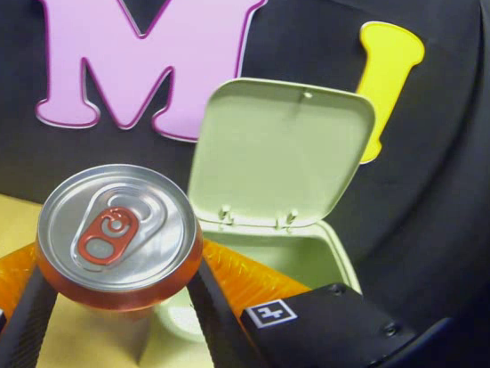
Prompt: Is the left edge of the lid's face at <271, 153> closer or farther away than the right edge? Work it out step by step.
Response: Normal (right, down, forward): x=0.09, y=0.60, z=-0.79
Result: Closer

